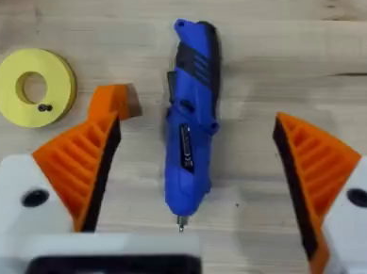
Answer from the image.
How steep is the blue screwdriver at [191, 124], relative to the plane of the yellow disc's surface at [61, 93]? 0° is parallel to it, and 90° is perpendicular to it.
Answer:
3 degrees.
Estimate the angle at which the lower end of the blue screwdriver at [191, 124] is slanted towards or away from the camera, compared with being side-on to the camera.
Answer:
Away from the camera by 3 degrees.
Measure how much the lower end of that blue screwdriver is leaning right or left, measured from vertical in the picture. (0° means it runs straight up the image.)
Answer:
Left by 5 degrees.
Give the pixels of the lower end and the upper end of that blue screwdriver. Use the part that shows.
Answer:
[182, 232] and [201, 20]
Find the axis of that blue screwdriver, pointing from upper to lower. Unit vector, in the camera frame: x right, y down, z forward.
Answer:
(-0.09, 0.99, 0.09)
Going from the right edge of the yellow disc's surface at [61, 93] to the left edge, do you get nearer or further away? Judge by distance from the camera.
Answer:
Further away.
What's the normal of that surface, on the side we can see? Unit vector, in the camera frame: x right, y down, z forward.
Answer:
(-0.08, 0.14, -0.99)
